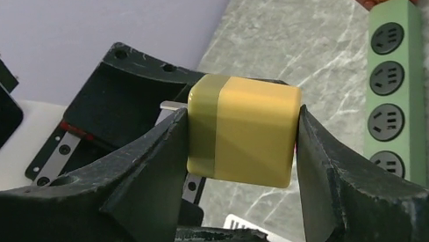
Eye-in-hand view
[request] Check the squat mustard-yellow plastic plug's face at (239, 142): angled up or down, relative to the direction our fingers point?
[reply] up
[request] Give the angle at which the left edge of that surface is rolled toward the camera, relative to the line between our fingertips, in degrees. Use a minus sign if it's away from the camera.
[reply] -5
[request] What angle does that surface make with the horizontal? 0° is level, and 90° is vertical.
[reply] 60°
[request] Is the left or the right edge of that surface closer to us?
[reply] the right edge
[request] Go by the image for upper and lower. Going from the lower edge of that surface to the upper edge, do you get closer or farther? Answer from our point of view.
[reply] closer
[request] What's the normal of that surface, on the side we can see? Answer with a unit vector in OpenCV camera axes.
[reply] [-0.20, 0.41, -0.89]
